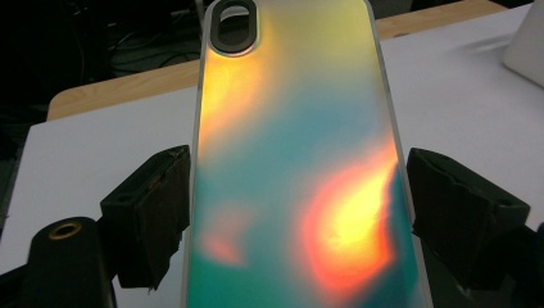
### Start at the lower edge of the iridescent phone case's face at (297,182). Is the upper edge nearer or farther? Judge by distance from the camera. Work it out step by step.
Normal (right, down, forward): (0.01, -0.26, -0.97)
Result: Farther

